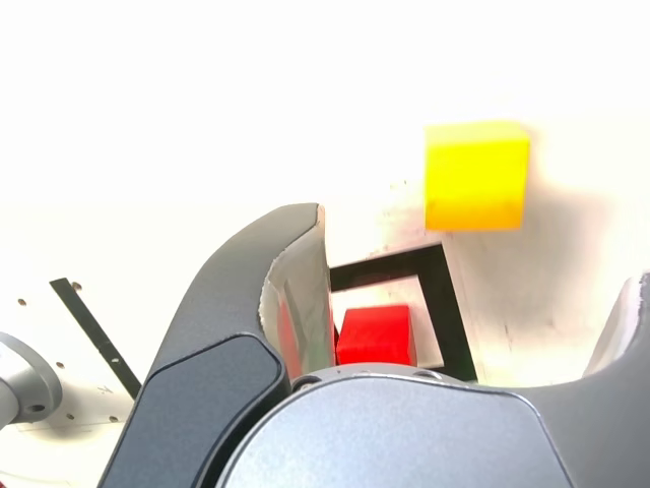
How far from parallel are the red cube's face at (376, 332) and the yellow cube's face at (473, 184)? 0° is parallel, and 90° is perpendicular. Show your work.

Normal (right, down, forward): (-0.23, -0.89, -0.39)
Other normal: (-0.19, 0.42, -0.89)
Result: 89°

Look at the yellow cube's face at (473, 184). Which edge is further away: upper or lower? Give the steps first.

Normal (right, down, forward): (-0.19, 0.42, -0.89)
Result: lower

